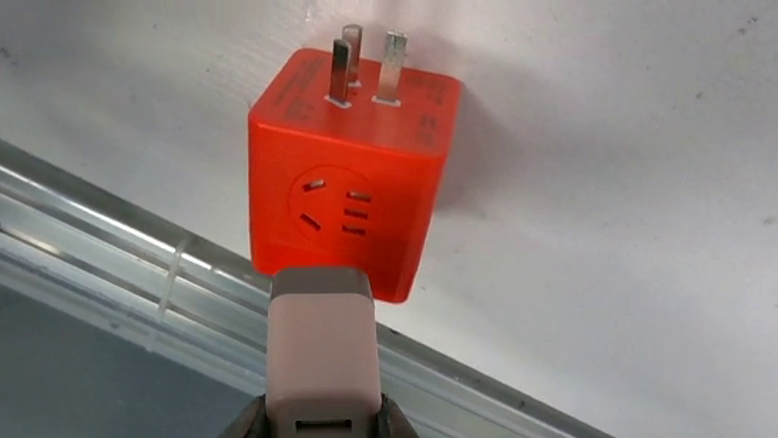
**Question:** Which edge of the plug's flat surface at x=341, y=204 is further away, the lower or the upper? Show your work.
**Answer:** Normal (right, down, forward): (-0.15, 0.55, -0.82)
Result: Lower.

